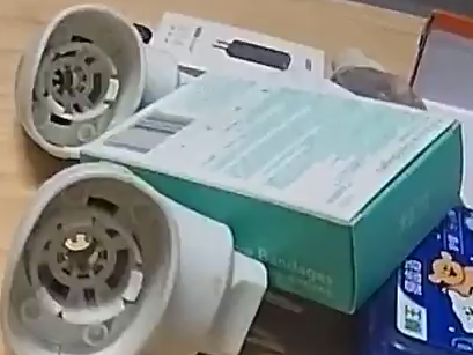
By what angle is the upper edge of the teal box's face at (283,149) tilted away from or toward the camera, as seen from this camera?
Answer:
Away by 62°.
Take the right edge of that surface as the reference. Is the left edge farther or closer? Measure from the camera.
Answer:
Farther.
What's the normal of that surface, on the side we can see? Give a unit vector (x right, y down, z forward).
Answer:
x=-0.12, y=-0.87, z=-0.49
